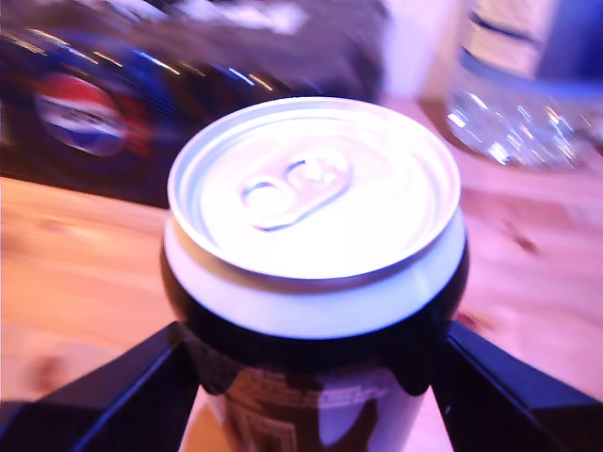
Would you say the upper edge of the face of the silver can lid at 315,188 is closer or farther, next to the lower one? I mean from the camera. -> farther
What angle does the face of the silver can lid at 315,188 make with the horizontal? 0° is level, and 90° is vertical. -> 7°
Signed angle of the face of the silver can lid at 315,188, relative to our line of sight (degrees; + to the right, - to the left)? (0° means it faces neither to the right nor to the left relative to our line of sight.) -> -2
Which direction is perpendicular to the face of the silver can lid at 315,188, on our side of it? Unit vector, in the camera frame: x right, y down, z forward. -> (-0.04, -0.69, -0.72)
